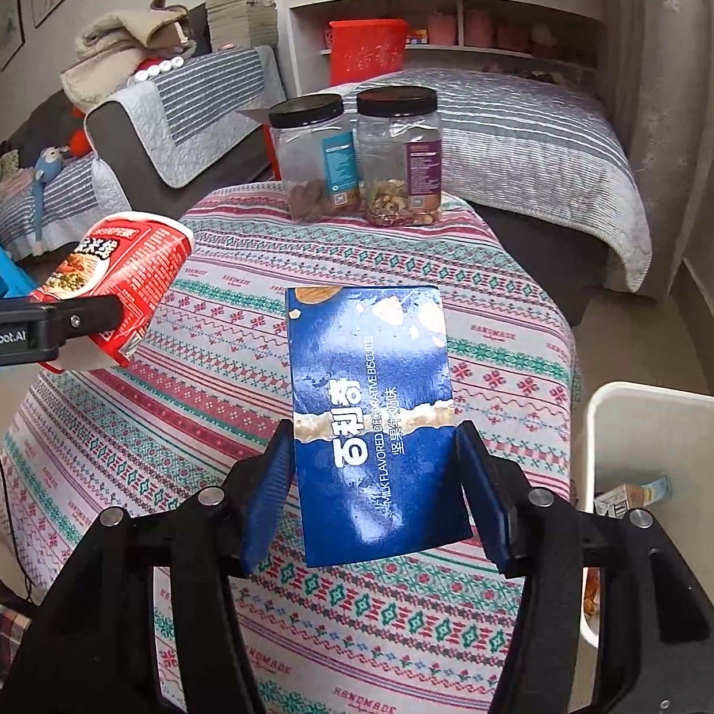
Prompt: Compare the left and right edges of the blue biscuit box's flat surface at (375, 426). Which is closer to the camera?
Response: left

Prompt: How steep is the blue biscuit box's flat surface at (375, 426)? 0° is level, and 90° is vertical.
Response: 24 deg

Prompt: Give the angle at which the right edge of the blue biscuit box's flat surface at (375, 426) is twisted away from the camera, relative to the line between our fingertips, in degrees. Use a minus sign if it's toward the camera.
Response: 10

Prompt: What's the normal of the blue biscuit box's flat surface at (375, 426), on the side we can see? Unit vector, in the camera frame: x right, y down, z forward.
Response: x=0.12, y=-0.29, z=-0.95

